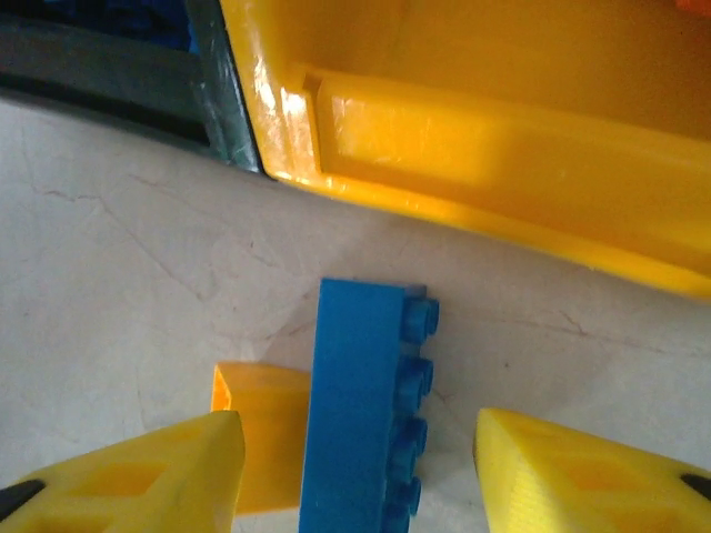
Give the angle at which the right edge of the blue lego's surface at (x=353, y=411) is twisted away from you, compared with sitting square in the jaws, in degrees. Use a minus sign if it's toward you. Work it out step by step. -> Normal (right, down, forward): x=-0.31, y=-0.02, z=-0.95
Line between the fingertips: x=1.00, y=-0.01, z=0.00
Result: -18
